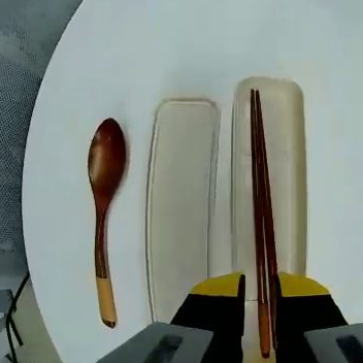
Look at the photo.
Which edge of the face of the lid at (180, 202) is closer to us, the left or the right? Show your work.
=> Normal (right, down, forward): (-0.22, -0.09, -0.97)
Result: the right edge
